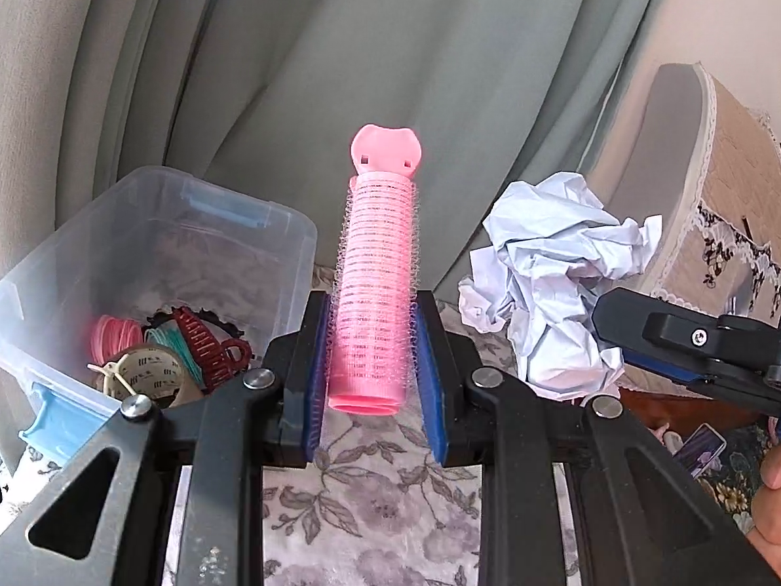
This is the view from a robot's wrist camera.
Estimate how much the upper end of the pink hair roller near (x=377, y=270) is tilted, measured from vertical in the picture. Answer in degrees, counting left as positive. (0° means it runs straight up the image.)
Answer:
-5
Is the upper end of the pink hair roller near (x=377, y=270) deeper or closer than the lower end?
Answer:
Deeper.
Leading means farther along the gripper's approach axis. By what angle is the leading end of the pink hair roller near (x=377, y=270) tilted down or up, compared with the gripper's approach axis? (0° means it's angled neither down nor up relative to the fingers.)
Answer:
35° up.
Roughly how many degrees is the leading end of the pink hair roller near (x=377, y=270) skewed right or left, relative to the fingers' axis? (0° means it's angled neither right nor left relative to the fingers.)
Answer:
6° right.
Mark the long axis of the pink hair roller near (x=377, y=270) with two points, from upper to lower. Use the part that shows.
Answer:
(x=388, y=125) and (x=365, y=414)
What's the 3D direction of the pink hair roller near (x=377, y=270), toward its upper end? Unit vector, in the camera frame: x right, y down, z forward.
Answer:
[0.05, -0.89, 0.45]
